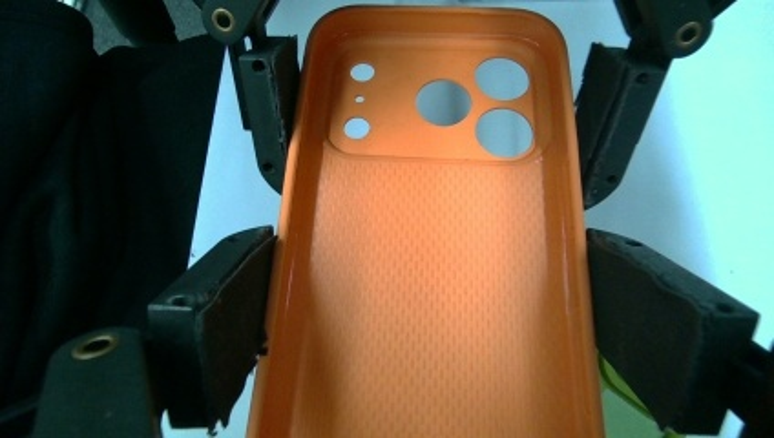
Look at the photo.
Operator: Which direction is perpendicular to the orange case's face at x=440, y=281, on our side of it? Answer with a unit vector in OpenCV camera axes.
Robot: (-0.04, -0.28, -0.96)
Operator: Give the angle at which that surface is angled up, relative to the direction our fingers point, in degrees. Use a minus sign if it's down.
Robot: 34
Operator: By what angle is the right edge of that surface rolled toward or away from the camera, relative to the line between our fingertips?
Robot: Toward the camera by 3 deg.
